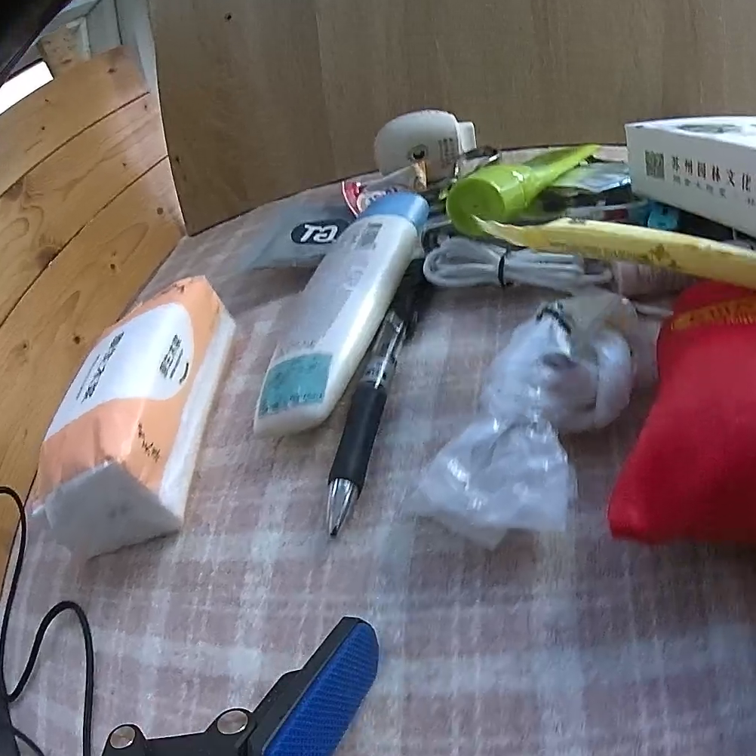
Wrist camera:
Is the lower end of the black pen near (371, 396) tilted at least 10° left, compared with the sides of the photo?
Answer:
Yes
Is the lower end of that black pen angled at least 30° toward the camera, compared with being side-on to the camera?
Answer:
Yes
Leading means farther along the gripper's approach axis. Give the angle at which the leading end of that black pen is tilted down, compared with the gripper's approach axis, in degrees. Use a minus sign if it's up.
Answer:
-44
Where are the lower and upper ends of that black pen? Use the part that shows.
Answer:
(332, 536) and (423, 261)
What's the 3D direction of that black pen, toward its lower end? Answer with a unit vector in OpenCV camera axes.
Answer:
[-0.24, 0.73, -0.64]
